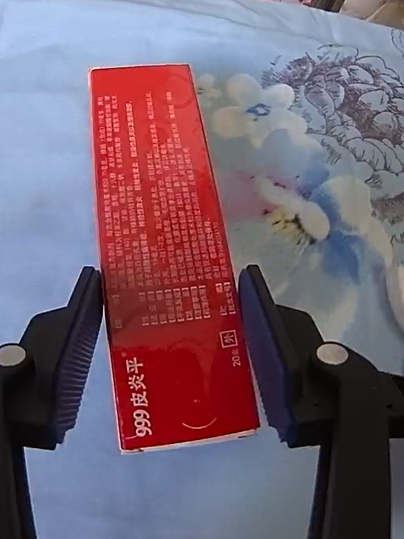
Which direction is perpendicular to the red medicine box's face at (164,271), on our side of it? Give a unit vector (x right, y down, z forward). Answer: x=0.14, y=-0.27, z=-0.95
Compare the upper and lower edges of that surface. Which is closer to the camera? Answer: Lower.
